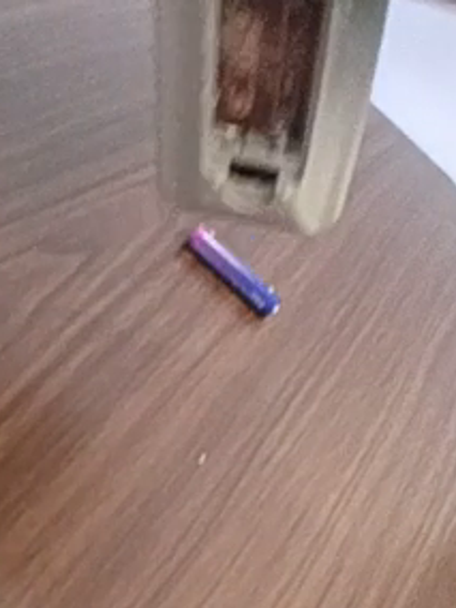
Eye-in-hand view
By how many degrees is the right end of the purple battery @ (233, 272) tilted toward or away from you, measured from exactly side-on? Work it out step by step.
Ends: right (274, 312); left (190, 233)
Axis, left to right (right, down, forward): (0.73, 0.69, -0.06)
Result: 5° toward.
